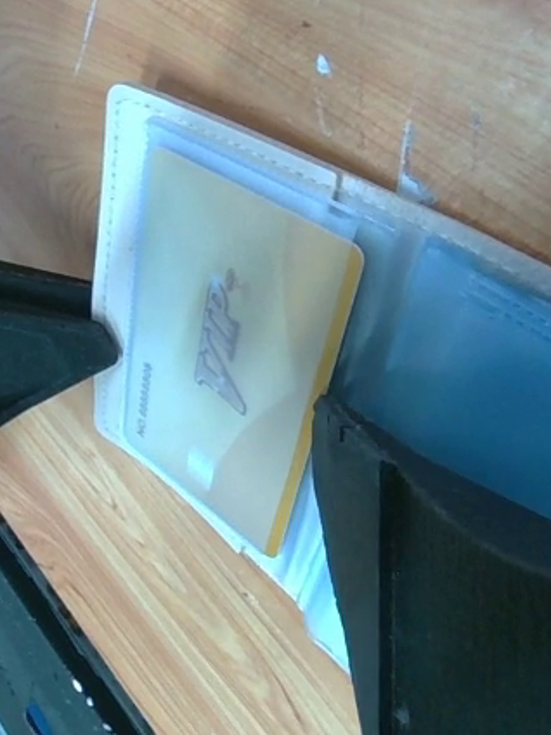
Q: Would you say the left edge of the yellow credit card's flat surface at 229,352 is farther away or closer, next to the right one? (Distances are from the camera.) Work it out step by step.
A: Normal (right, down, forward): [-0.59, 0.36, -0.72]
Result: Farther away.
